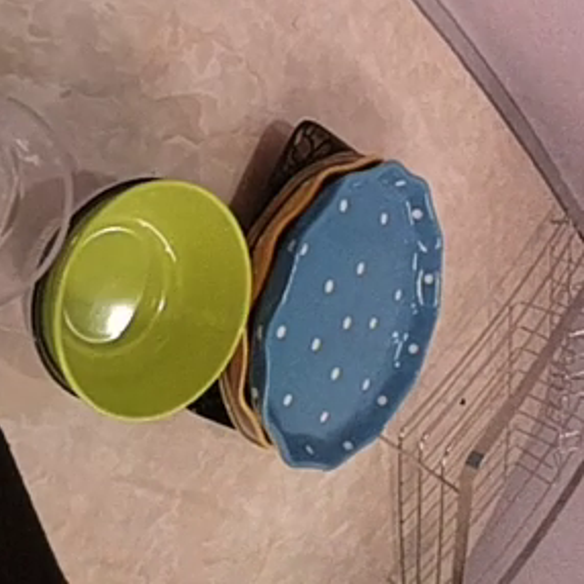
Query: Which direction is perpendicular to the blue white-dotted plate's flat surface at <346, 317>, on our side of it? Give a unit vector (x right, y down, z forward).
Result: (0.76, 0.22, -0.61)
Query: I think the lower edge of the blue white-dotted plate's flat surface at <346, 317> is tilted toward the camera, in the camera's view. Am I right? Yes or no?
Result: no
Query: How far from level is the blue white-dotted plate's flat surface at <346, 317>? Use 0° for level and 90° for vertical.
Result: 3°
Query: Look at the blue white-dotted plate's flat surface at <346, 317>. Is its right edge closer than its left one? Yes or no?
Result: no
